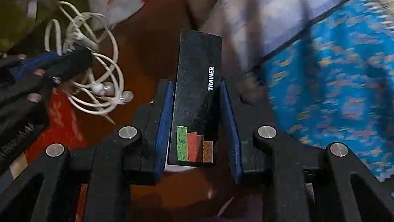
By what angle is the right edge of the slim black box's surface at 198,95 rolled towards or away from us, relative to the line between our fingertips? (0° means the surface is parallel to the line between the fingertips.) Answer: away from us by 7°
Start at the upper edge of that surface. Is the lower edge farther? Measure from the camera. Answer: no
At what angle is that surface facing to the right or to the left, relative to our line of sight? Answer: to the right by 9°
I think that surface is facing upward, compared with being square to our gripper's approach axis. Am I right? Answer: yes
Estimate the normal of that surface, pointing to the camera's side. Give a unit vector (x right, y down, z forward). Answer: x=0.14, y=-0.17, z=-0.98
